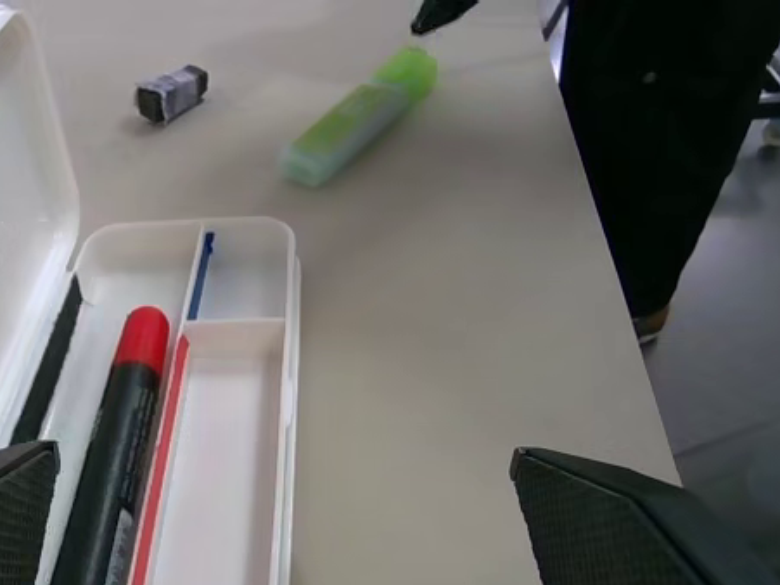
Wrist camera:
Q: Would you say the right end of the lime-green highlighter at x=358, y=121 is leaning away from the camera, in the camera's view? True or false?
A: True.
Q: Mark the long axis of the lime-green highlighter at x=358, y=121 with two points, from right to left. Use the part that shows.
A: x=433, y=56 and x=289, y=180
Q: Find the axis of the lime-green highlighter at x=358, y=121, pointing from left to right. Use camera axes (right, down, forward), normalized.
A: (0.46, -0.54, 0.70)
